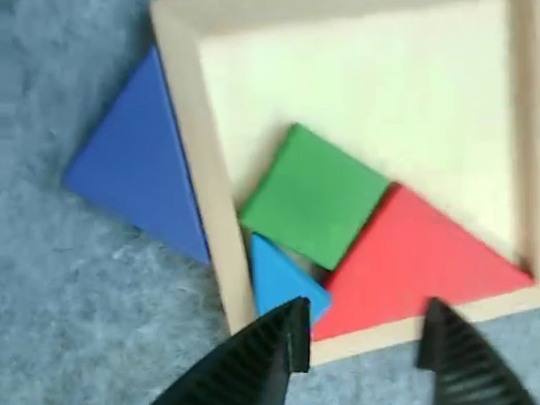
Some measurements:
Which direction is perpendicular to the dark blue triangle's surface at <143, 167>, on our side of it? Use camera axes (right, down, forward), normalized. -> x=0.11, y=0.21, z=-0.97
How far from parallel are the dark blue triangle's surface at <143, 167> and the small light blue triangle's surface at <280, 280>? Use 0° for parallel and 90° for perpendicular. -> 5 degrees
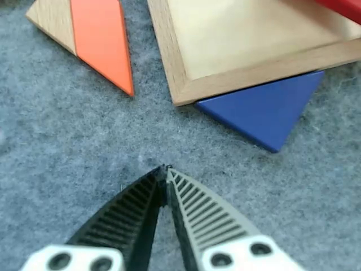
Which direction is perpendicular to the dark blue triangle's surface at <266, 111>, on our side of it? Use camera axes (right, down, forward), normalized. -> x=-0.03, y=-0.08, z=-1.00
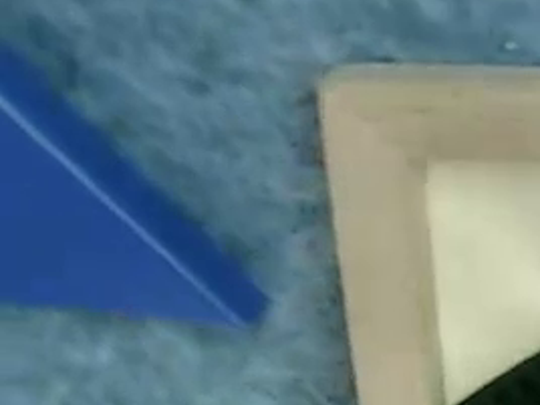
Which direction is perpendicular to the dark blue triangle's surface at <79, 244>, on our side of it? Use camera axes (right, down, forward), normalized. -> x=-0.36, y=0.40, z=-0.84
